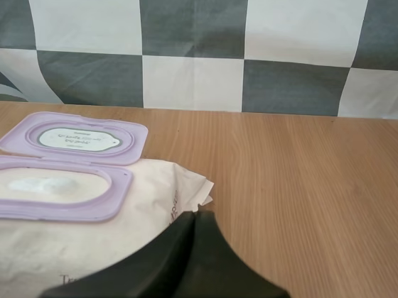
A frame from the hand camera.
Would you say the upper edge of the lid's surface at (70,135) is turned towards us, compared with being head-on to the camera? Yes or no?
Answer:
No.
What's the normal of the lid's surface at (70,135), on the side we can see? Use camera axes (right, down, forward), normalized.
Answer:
(0.15, -0.81, -0.57)
